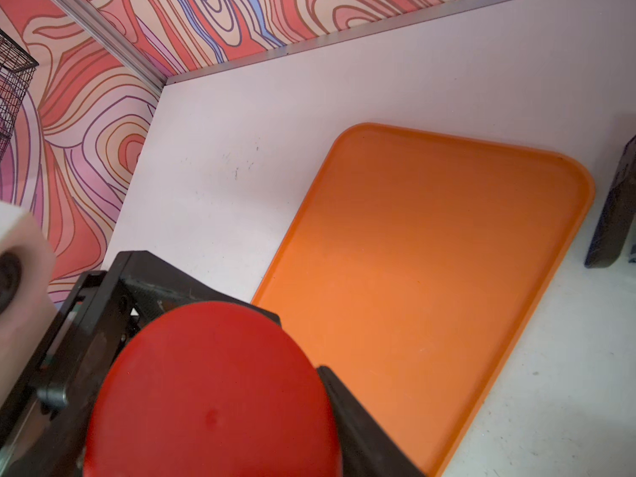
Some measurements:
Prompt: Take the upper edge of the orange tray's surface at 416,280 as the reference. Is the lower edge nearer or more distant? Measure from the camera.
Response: Nearer.

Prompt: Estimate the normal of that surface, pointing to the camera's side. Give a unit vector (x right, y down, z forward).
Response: (-0.31, -0.26, -0.91)

